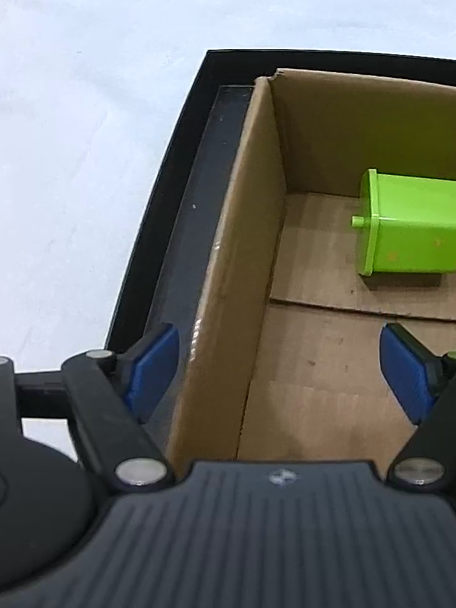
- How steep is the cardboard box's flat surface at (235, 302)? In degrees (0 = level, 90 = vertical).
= 88°.
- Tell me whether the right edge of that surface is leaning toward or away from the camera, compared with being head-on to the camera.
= Away.
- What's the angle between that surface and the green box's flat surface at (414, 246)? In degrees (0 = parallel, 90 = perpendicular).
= 79°.
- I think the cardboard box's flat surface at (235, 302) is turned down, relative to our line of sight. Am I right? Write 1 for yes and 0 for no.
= 1
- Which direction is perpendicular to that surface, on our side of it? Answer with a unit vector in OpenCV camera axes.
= [0.95, 0.13, -0.29]
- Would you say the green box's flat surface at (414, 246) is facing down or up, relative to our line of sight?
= Down.
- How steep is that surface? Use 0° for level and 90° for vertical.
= 59°.
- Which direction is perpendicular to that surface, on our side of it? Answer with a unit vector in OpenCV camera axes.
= [-0.13, 0.65, -0.75]
